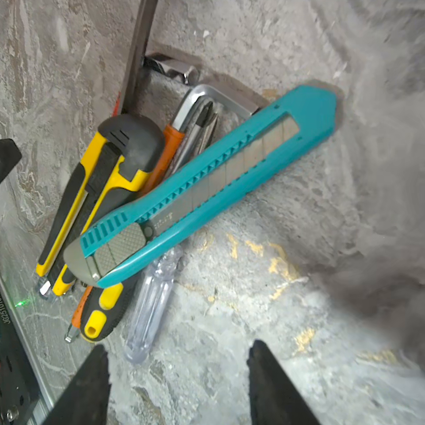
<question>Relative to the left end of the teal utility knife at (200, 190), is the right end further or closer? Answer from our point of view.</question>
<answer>closer</answer>
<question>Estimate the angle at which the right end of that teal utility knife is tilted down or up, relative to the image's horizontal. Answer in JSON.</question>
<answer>{"direction": "up", "degrees": 35}</answer>
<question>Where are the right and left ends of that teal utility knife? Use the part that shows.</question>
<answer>(335, 95) and (74, 277)</answer>
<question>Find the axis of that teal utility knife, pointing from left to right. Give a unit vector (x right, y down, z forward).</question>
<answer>[0.82, -0.51, -0.27]</answer>
